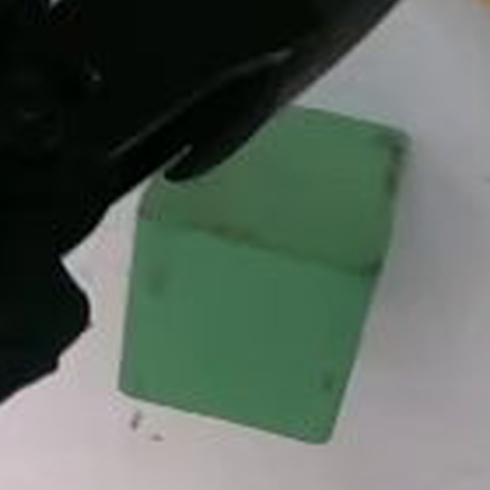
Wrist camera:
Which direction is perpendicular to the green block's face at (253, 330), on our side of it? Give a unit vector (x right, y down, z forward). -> (-0.18, 0.56, -0.81)
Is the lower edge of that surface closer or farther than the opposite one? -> farther
